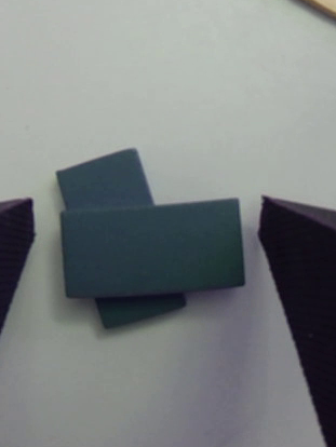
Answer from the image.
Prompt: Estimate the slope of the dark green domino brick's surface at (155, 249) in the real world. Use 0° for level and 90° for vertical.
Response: 2°

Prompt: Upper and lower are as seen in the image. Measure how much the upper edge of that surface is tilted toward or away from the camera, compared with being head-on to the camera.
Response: Toward by 7°

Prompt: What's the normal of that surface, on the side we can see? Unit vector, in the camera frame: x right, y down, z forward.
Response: (0.01, 0.07, -1.00)

